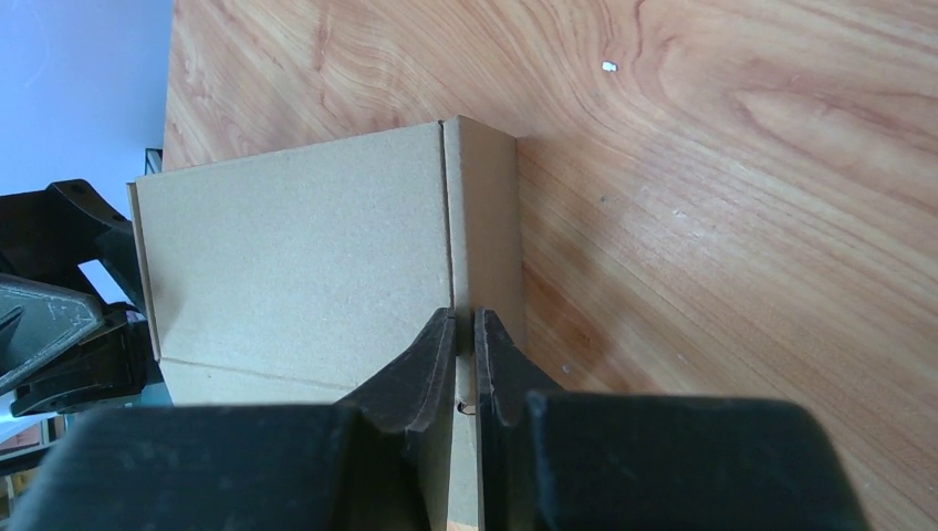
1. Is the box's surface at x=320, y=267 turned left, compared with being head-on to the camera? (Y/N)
Y
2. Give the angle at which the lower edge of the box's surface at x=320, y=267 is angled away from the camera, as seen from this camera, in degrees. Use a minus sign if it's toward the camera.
11
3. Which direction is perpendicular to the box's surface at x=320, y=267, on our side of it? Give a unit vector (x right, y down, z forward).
x=-0.46, y=0.14, z=-0.88
